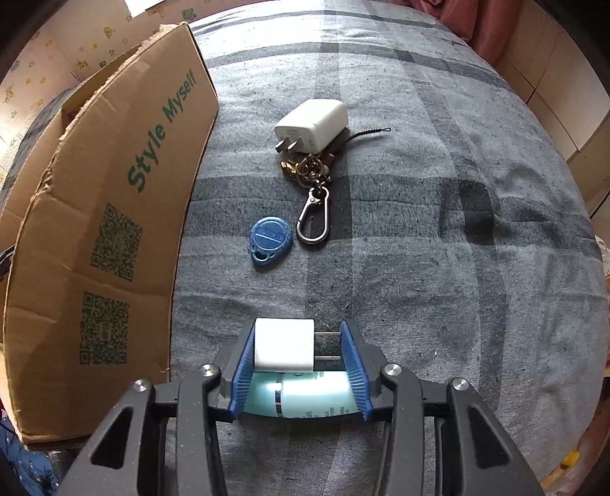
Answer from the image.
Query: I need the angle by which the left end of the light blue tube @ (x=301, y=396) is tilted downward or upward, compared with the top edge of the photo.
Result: Up by 1 degree
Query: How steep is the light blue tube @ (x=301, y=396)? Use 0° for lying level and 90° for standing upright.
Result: 1 degree
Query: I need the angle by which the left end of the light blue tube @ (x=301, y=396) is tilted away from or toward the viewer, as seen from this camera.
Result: Away by 6 degrees
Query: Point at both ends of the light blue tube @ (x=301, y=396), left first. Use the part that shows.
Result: (x=244, y=392) and (x=357, y=394)
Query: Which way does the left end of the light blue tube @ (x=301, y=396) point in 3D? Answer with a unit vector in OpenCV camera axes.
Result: [-1.00, 0.05, 0.07]
